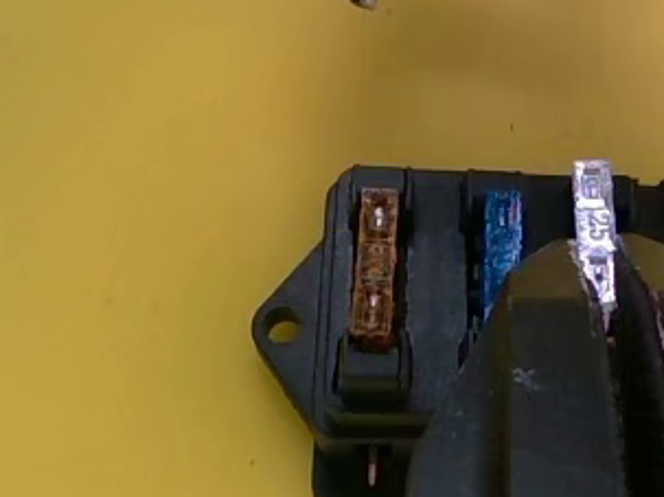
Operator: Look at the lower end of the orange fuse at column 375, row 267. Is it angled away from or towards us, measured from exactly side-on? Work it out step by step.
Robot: Ends: lower column 368, row 347; upper column 383, row 188
Axis, upper to lower (right, down, forward): [-0.10, 0.92, -0.38]
Result: towards
